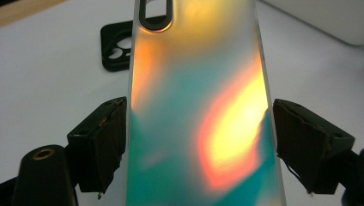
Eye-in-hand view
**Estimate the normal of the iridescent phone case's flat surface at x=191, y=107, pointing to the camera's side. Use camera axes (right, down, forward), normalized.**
(0.00, -0.27, -0.96)

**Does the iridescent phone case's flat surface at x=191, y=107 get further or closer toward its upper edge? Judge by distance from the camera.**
Further

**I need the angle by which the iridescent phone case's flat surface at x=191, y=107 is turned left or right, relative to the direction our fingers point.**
0 degrees

